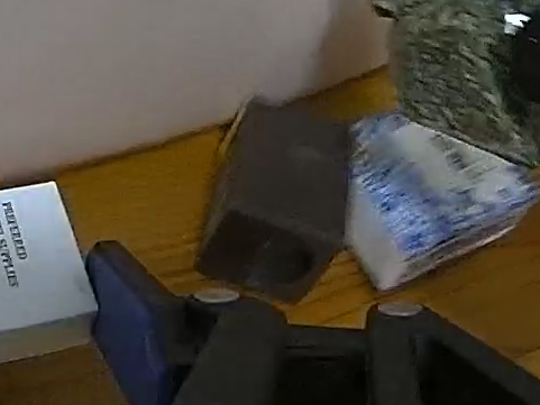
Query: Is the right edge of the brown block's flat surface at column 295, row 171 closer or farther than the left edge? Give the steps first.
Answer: Normal (right, down, forward): [0.36, -0.58, -0.73]
Result: Farther
